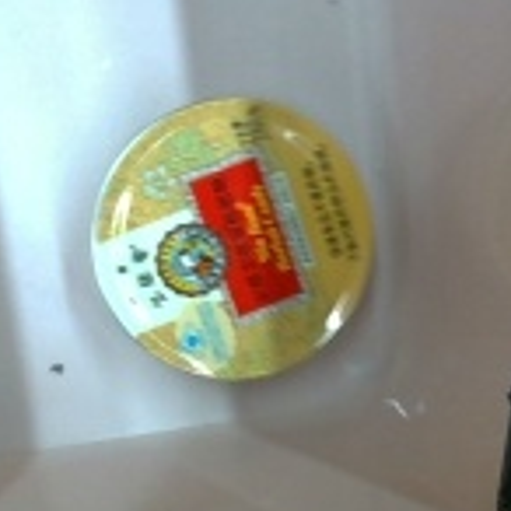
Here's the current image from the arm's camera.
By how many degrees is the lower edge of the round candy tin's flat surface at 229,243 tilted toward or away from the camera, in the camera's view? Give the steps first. Normal (right, down, forward): (0.16, 0.06, -0.99)
Result: Away by 2°.
